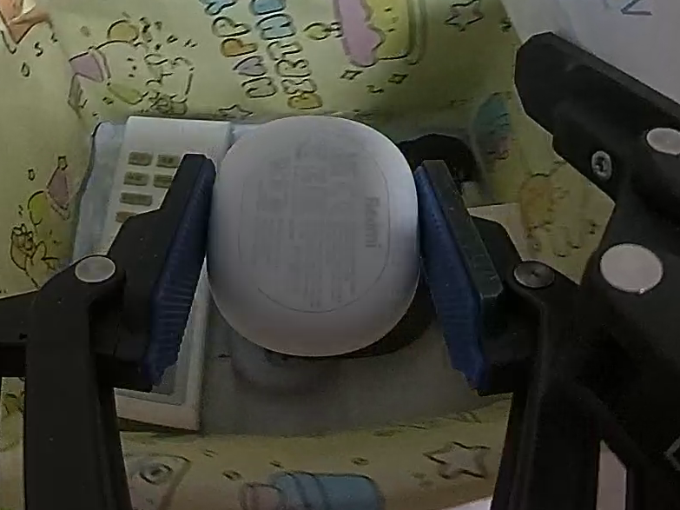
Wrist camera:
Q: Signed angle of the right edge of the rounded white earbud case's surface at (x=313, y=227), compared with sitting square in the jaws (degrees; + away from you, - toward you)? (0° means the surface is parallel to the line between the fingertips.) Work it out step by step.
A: Normal (right, down, forward): (0.03, -0.22, -0.98)
Line between the fingertips: (1.00, -0.01, 0.07)
Result: -2
